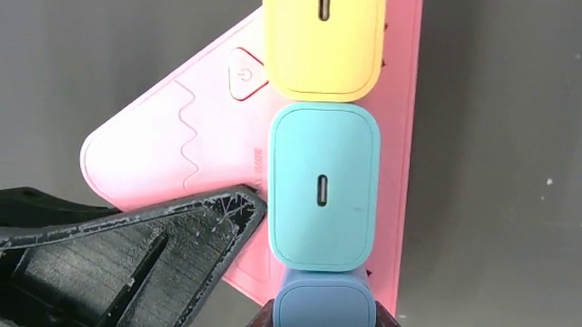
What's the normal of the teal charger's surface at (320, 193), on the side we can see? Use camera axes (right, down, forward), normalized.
(-0.13, 0.09, -0.99)
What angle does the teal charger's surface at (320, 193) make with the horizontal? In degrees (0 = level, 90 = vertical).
27°
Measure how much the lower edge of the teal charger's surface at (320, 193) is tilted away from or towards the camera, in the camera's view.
9° away from the camera
